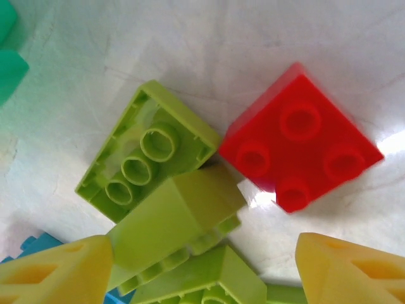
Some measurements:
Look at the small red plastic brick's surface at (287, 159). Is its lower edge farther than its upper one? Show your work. Normal (right, down, forward): [-0.26, 0.44, -0.86]
Result: Yes
